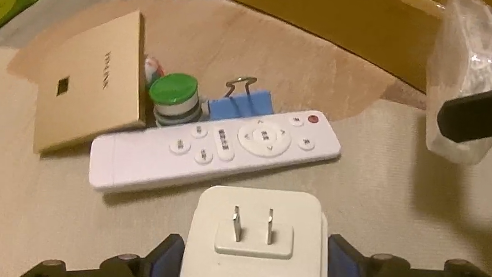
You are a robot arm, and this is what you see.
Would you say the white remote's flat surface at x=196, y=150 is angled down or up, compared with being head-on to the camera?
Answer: Up
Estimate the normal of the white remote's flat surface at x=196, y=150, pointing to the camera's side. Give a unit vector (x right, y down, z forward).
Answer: (0.08, -0.63, -0.77)
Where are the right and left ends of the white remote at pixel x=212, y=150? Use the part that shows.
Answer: x=338, y=132 and x=87, y=168
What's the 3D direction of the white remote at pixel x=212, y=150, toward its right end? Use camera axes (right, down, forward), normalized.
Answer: (0.97, -0.13, 0.21)
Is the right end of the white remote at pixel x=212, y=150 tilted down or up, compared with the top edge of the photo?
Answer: Up
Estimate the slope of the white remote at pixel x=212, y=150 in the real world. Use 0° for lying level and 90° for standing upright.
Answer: 5 degrees
